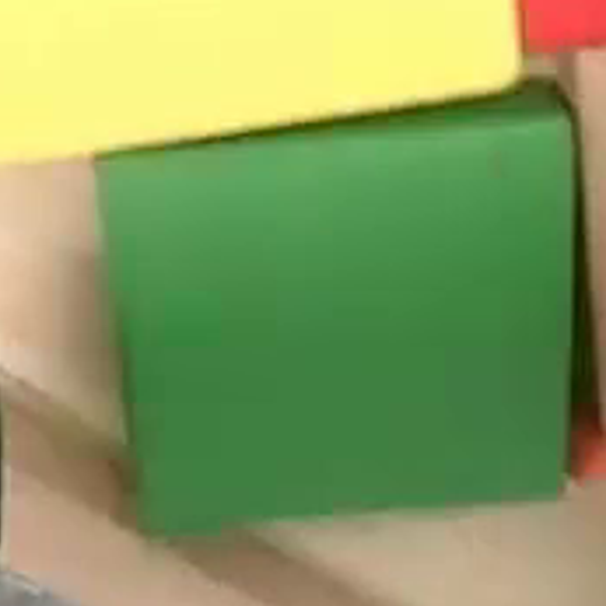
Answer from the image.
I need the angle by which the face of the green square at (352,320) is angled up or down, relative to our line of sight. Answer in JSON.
{"direction": "down", "degrees": 32}

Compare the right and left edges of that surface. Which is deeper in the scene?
the right edge

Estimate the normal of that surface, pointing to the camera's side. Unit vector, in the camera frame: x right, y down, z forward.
x=0.12, y=0.52, z=-0.85

